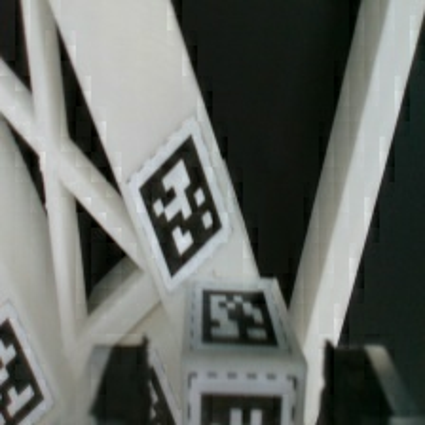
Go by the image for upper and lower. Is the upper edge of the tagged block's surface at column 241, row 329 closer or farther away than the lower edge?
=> farther away
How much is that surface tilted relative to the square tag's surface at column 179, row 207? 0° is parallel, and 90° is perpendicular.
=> 89 degrees
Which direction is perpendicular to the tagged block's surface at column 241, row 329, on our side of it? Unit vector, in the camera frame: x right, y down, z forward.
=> [0.03, -0.96, -0.27]
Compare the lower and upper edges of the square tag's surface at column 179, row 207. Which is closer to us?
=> the upper edge
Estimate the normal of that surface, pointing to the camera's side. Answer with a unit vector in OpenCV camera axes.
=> [0.02, 0.26, -0.96]
